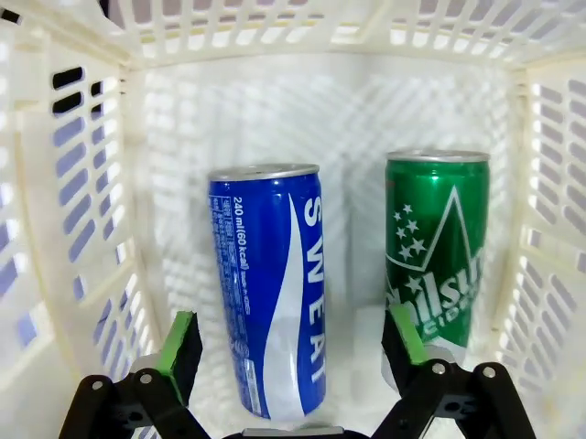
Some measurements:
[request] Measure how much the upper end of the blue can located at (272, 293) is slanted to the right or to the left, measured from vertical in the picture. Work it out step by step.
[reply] Ends: upper (259, 164); lower (288, 422)
Result: left by 6 degrees
